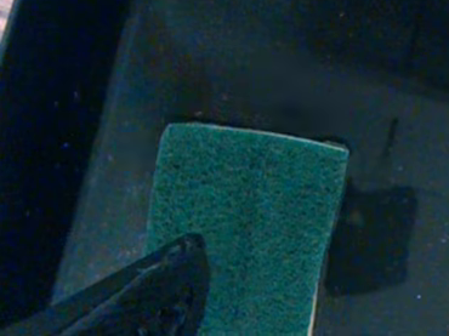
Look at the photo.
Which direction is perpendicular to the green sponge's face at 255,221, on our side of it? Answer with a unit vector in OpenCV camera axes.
[-0.16, 0.06, -0.99]
